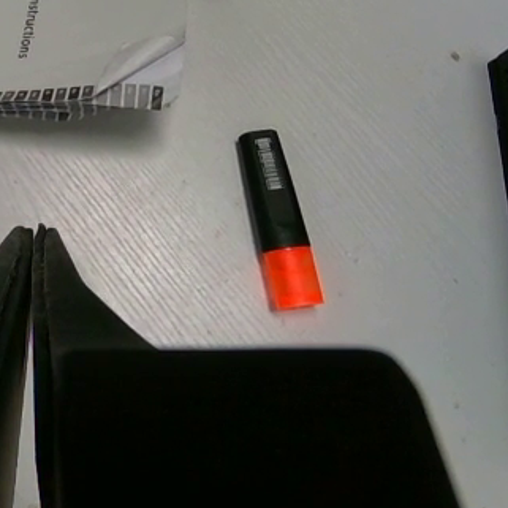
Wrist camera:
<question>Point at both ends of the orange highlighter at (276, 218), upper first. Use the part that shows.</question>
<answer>(255, 131) and (297, 308)</answer>
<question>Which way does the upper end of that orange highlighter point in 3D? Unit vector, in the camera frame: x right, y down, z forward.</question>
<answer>[-0.19, -0.97, 0.17]</answer>
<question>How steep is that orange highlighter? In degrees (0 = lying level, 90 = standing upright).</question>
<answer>2°</answer>
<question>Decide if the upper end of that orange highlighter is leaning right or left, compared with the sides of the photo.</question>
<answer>left</answer>
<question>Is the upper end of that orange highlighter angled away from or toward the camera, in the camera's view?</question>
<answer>away from the camera</answer>
